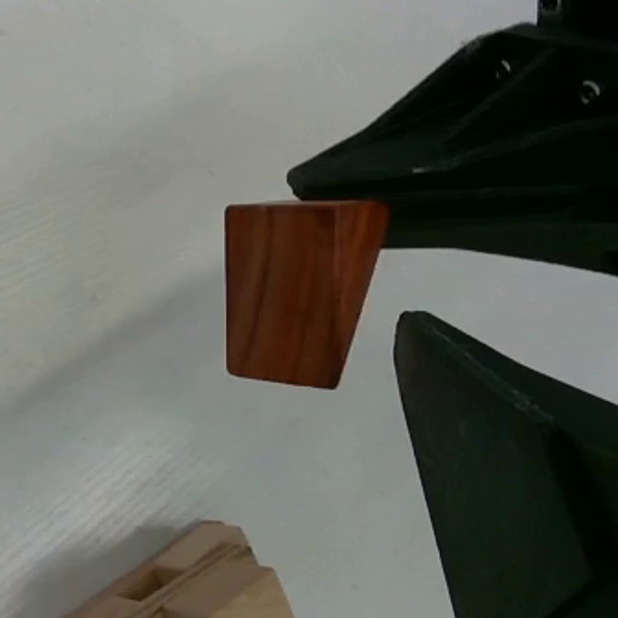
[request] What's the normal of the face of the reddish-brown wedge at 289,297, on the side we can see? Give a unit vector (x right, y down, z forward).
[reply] [-0.34, 0.13, -0.93]
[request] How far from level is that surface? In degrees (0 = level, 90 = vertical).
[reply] 64°
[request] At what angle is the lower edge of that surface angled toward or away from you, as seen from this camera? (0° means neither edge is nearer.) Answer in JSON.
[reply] {"direction": "away", "degrees": 7}
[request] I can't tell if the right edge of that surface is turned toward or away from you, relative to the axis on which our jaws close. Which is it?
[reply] Toward
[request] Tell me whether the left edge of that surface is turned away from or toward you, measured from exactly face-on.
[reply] Away
